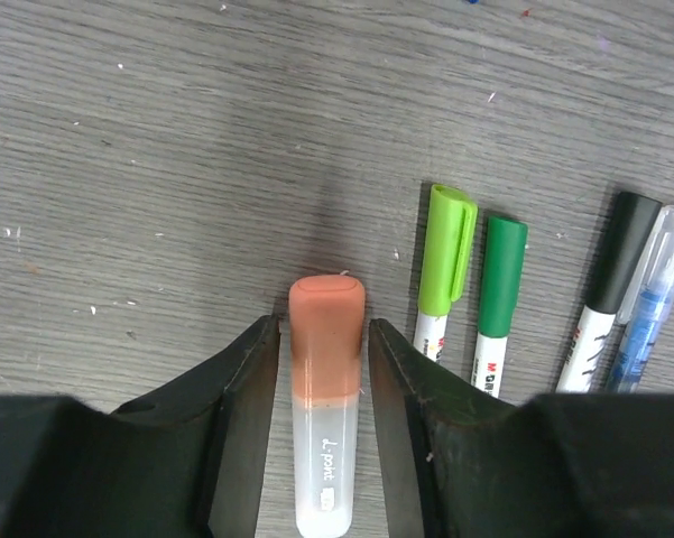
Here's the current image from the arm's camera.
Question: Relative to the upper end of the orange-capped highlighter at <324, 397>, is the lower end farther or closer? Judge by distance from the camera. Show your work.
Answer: Ends: lower <324, 537>; upper <324, 276>
Axis, upper to lower (right, down, forward): x=-0.01, y=0.91, z=0.42
Result: farther

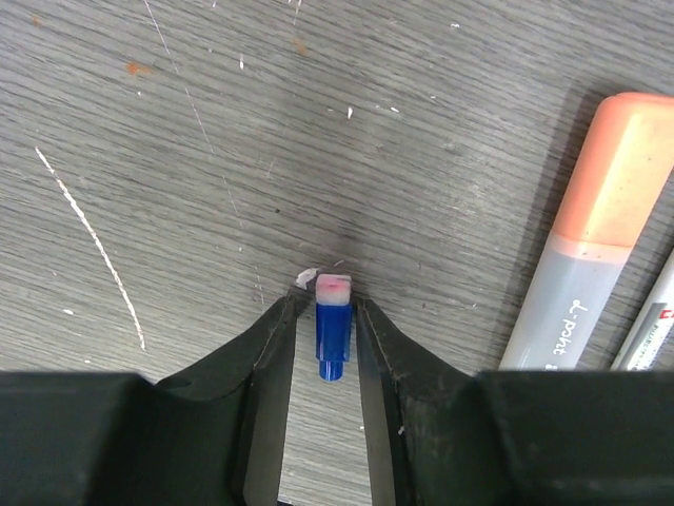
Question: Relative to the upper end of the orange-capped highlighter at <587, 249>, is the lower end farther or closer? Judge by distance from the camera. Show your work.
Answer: Ends: lower <529, 381>; upper <656, 95>
Axis, upper to lower (right, down, forward): x=-0.14, y=0.90, z=0.41
Result: farther

